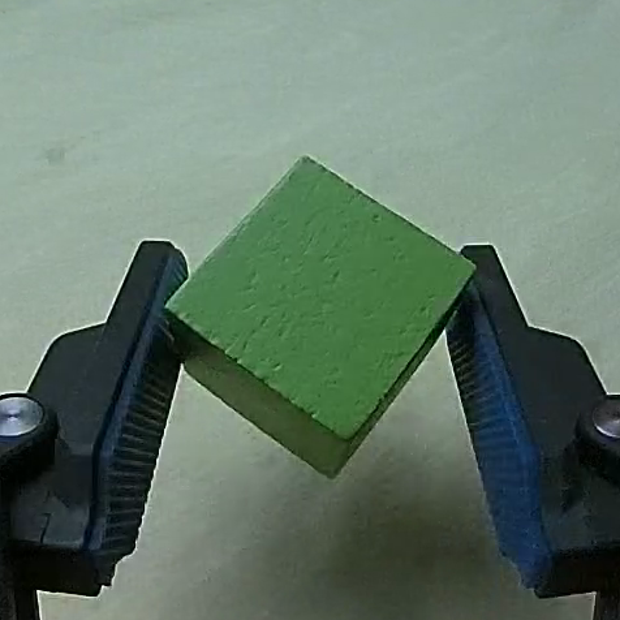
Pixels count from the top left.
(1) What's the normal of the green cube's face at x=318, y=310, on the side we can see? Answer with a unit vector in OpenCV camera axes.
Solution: (0.09, -0.39, -0.92)
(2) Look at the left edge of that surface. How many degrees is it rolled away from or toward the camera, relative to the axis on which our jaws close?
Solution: 4 degrees toward.
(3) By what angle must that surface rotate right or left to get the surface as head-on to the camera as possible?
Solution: Turn it 6 degrees left.
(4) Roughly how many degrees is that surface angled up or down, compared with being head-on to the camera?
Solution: 23 degrees up.
